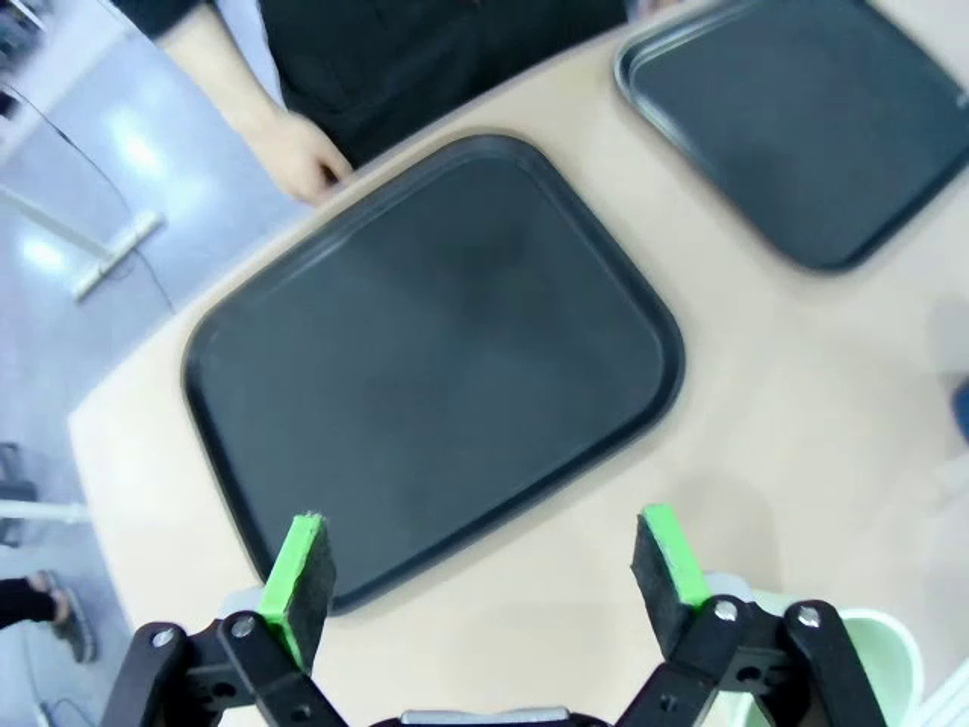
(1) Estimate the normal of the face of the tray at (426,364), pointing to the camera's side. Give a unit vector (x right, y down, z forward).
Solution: x=-0.18, y=-0.23, z=-0.96
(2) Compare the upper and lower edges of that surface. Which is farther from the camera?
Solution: The upper edge.
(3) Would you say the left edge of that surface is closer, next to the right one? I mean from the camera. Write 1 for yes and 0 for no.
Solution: 0
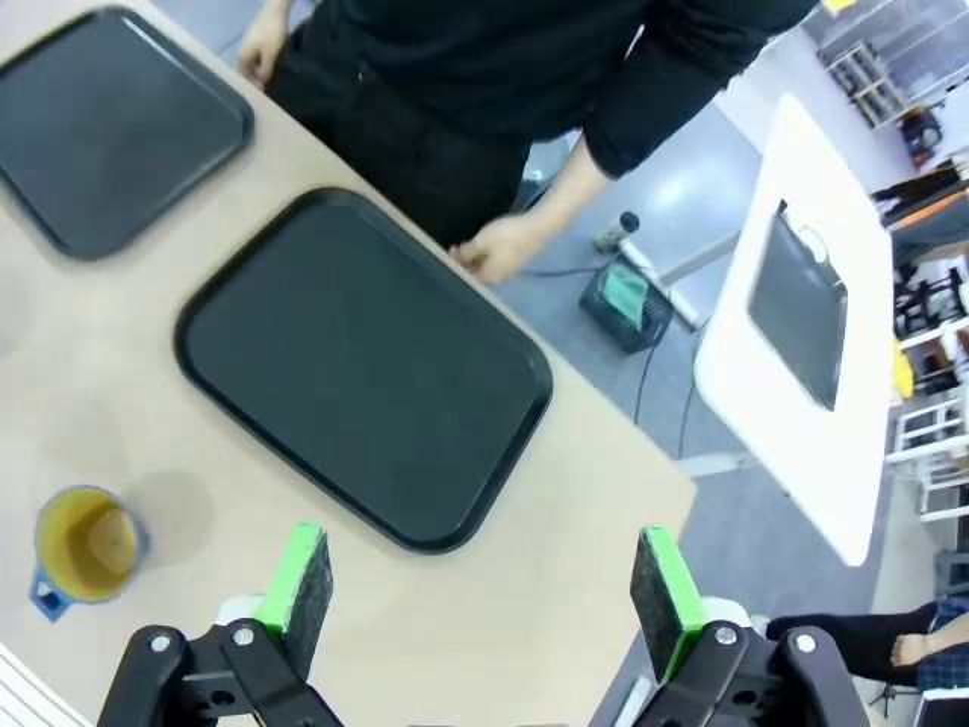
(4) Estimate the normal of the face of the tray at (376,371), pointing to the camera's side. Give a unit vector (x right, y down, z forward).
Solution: x=0.45, y=-0.28, z=-0.85
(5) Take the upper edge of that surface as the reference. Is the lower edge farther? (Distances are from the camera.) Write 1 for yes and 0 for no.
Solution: 0
